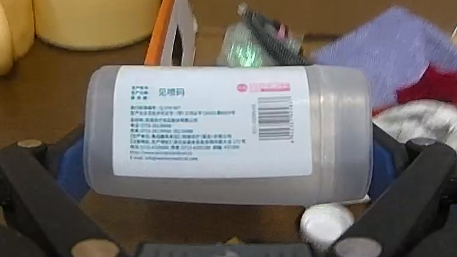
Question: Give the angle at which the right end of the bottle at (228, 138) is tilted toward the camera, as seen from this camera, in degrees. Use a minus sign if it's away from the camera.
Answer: 1

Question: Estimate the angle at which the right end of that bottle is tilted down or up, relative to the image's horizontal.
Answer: 0°

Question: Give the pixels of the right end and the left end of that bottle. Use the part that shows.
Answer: (372, 134) and (84, 133)

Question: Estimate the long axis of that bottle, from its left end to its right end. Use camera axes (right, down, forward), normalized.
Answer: (1.00, 0.00, -0.01)

